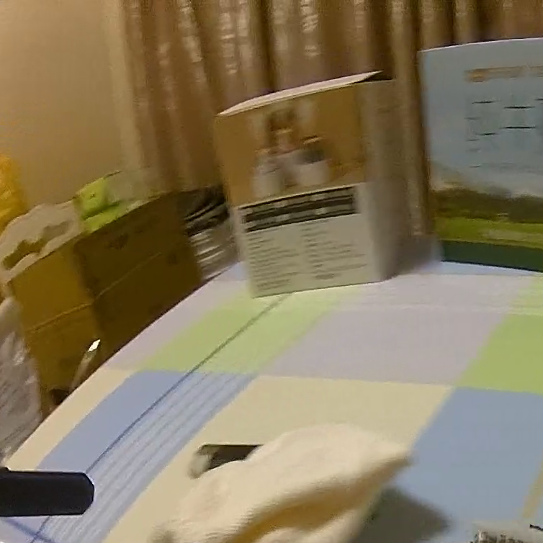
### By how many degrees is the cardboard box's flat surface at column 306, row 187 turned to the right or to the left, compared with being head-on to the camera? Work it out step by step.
Normal (right, down, forward): [-0.40, 0.36, -0.84]
Result: 22 degrees left

